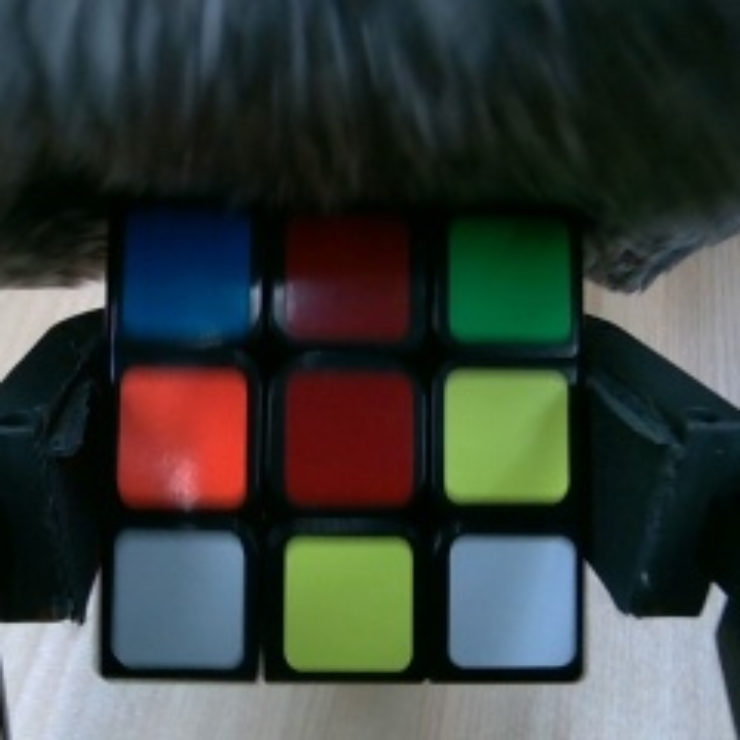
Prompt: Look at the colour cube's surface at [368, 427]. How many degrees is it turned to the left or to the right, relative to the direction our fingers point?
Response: 1 degree to the left

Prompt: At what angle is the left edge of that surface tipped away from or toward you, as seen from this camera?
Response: 6 degrees toward me

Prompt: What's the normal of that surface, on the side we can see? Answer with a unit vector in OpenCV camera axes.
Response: (0.11, -0.08, -0.99)

